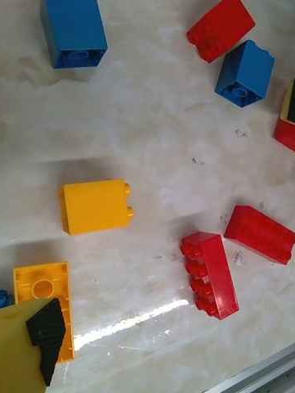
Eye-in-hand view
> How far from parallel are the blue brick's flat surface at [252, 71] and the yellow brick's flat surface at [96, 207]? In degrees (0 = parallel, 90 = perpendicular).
0°
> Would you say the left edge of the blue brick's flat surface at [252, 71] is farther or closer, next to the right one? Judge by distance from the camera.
Closer
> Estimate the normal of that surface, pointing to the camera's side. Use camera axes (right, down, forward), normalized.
(0.34, -0.01, -0.94)
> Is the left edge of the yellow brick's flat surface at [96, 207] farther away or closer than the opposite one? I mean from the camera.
Closer
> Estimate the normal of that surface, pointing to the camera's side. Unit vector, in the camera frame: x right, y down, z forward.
(0.34, -0.01, -0.94)
